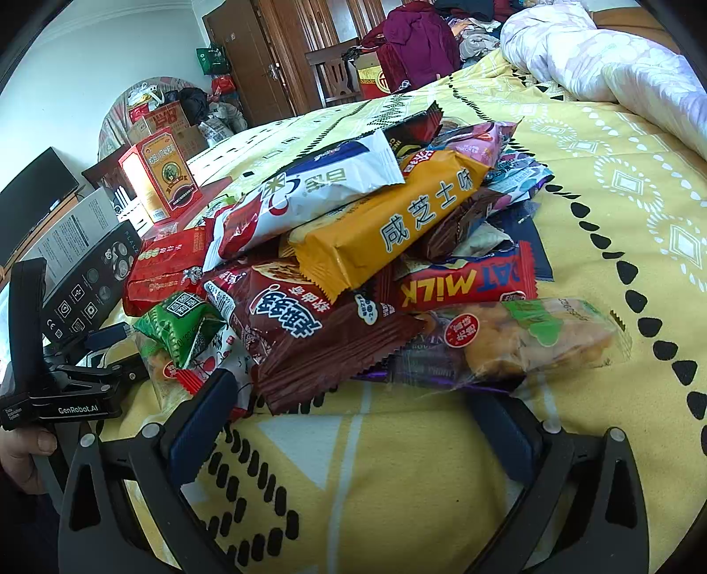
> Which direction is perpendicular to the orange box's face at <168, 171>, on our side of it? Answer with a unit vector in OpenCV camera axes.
x=0.93, y=0.04, z=-0.37
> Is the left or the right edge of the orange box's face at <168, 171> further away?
right
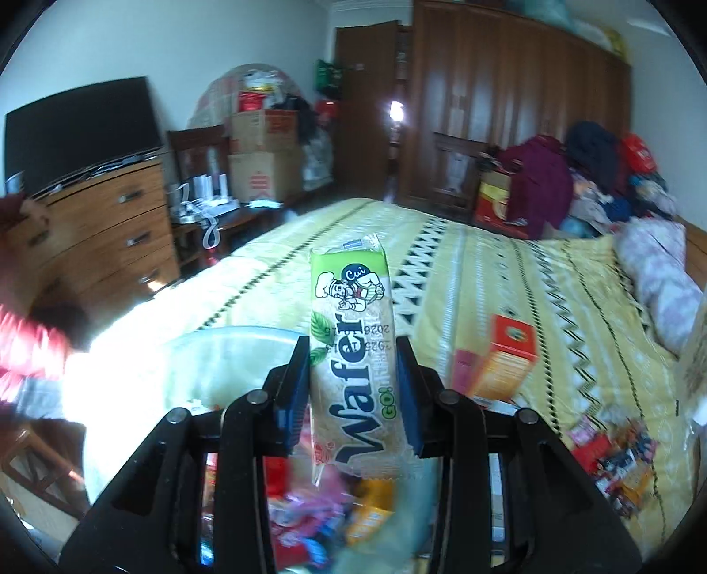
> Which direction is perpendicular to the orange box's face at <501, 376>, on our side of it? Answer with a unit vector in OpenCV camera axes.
x=-0.39, y=0.49, z=-0.78
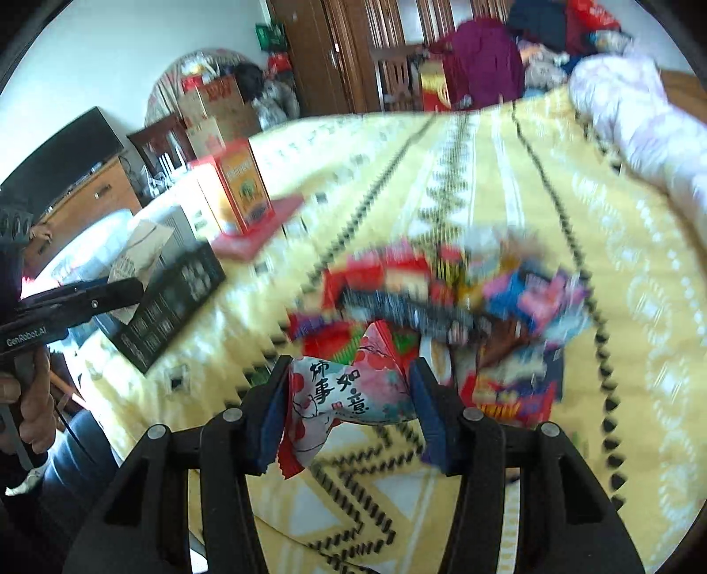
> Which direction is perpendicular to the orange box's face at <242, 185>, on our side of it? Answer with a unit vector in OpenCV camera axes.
x=0.88, y=0.21, z=-0.43
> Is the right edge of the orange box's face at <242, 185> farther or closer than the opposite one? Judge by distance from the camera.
farther
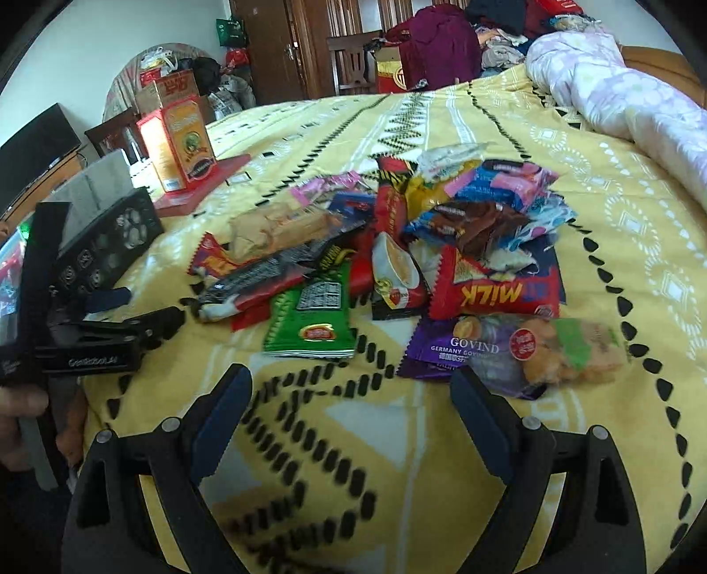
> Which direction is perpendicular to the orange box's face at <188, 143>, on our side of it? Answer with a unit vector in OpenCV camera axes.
x=0.94, y=0.17, z=-0.31
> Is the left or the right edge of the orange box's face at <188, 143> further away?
right
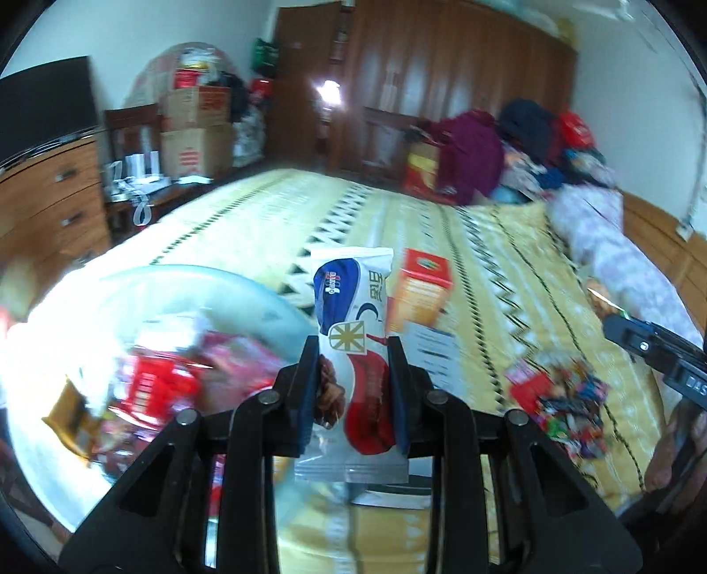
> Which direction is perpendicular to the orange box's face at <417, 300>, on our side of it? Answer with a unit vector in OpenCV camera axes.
x=-0.18, y=0.54, z=-0.82
